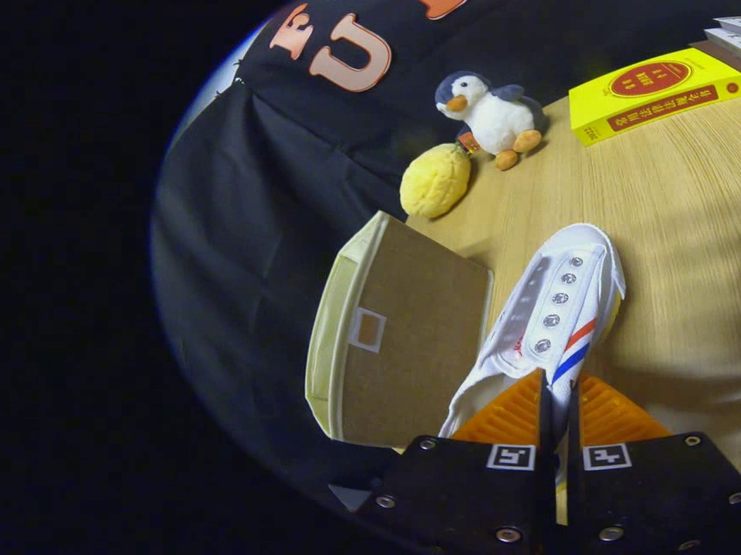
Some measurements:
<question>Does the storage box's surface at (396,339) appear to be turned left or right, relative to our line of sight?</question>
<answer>Right.</answer>
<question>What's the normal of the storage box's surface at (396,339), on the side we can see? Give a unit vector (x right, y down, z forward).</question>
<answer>(0.37, -0.15, -0.92)</answer>
